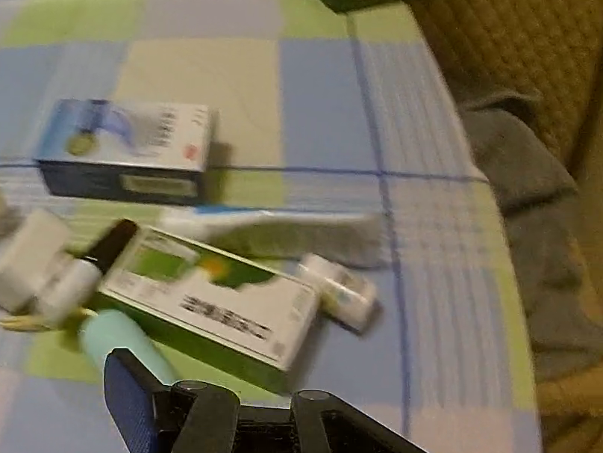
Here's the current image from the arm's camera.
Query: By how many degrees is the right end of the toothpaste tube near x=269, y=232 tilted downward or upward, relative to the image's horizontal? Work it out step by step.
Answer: Ends: right x=382, y=244; left x=155, y=221
Result: downward by 6 degrees
